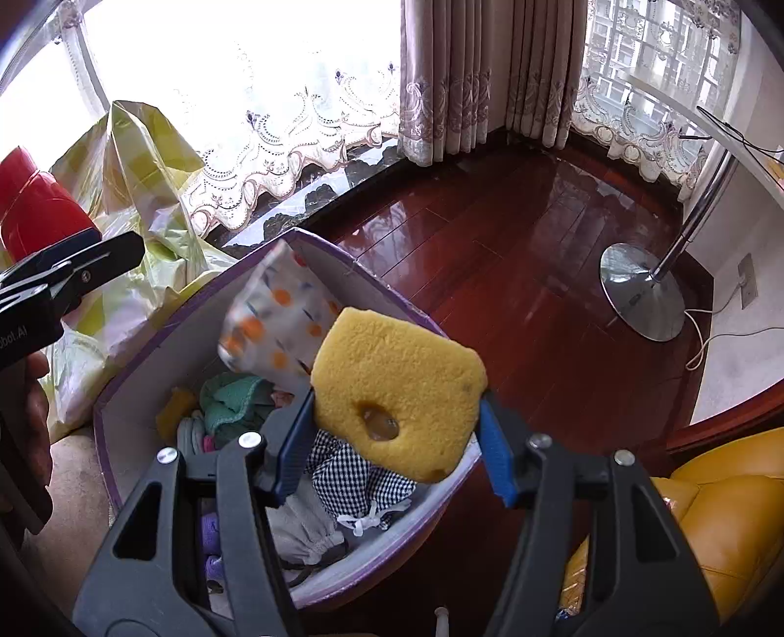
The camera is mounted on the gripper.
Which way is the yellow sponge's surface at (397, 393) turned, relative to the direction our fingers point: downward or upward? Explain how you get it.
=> Normal (right, down, forward): [-0.09, -0.38, -0.92]
Fingers: [0.01, -0.30, 0.95]
Result: Up.
